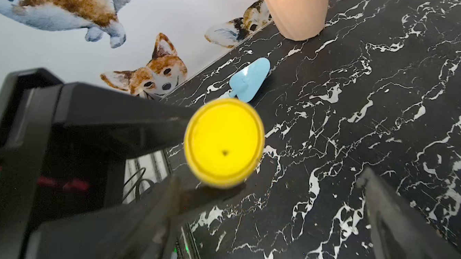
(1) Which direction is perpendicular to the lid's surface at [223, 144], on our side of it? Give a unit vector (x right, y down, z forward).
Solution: (-0.09, -0.21, -0.97)
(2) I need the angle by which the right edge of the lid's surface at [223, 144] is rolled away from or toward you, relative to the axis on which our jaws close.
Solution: Away by 4 deg.
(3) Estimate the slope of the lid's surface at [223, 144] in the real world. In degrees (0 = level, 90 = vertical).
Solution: 22 deg.
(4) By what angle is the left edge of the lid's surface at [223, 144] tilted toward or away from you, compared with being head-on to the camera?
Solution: Away by 7 deg.
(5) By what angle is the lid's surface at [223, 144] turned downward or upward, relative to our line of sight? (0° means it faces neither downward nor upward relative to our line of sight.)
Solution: Up by 9 deg.
